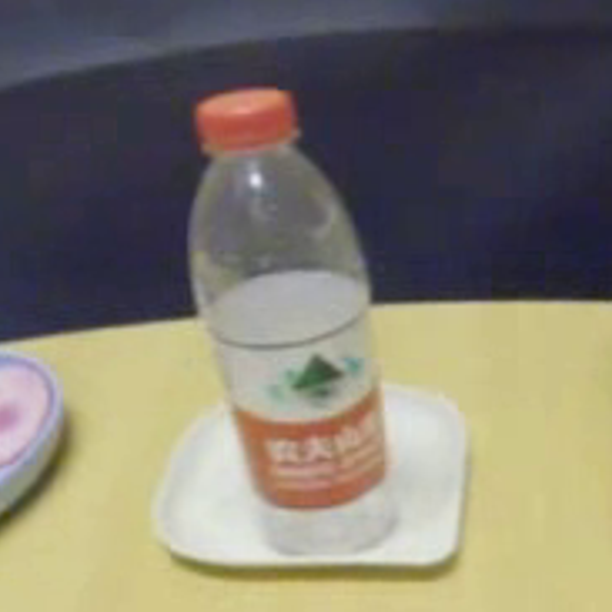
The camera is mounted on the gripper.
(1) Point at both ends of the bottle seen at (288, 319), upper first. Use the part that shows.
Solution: (236, 91) and (340, 553)
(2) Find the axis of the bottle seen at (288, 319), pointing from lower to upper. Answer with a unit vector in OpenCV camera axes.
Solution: x=-0.16, y=-0.91, z=-0.37
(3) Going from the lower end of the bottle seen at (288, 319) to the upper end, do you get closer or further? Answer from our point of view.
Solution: closer
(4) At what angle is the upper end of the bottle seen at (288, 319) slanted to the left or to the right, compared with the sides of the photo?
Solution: 13 degrees to the left
